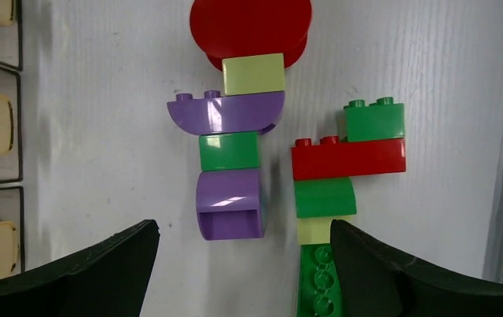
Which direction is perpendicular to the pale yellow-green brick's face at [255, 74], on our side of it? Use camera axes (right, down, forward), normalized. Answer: [-0.10, 0.00, -0.99]
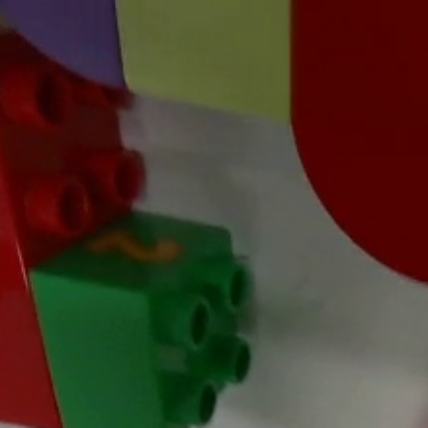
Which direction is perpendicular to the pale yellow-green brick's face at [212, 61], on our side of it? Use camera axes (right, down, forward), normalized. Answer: [-0.42, 0.31, -0.85]
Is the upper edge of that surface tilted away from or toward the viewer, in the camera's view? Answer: toward
